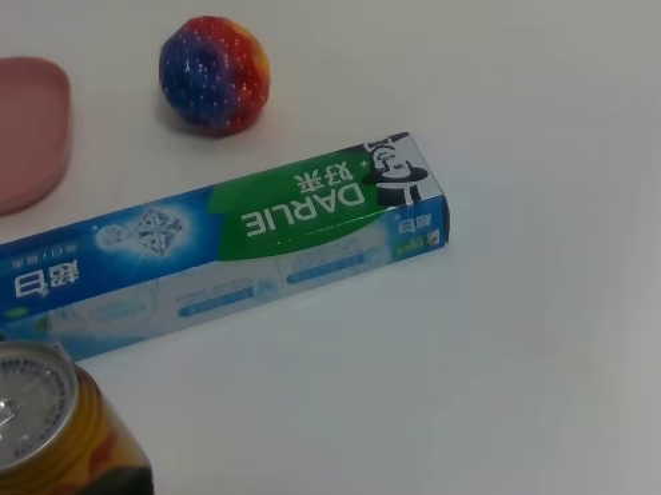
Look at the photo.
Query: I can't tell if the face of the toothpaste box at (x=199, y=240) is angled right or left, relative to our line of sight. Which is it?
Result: Left.
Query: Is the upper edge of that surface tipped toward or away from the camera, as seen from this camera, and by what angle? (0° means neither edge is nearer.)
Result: Away from the camera by 41 degrees.
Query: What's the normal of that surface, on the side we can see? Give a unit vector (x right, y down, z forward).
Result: (-0.11, -0.64, -0.76)
